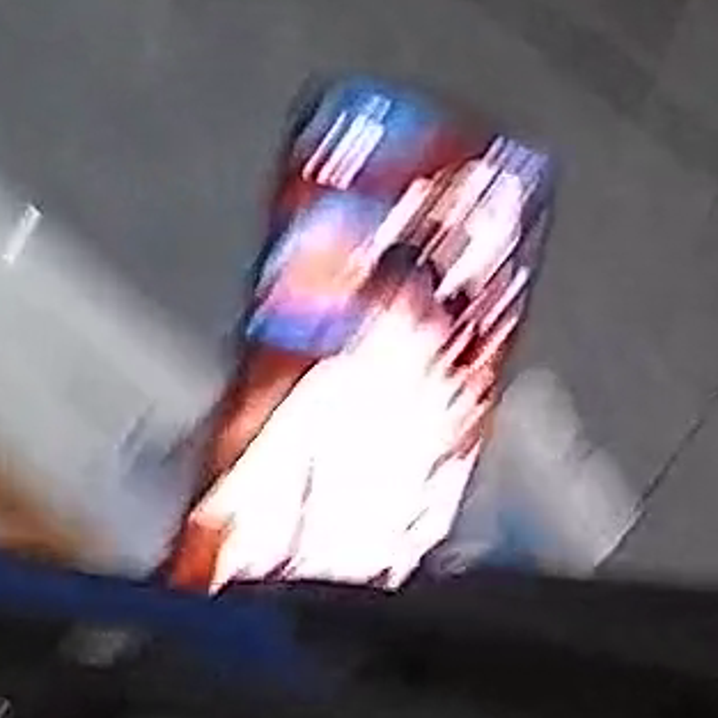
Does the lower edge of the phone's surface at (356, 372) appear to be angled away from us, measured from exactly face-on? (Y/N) Y
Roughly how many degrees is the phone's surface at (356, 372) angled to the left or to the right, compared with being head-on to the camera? Right by 23 degrees.
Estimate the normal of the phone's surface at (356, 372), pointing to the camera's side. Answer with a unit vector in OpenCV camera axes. [0.38, 0.23, -0.90]
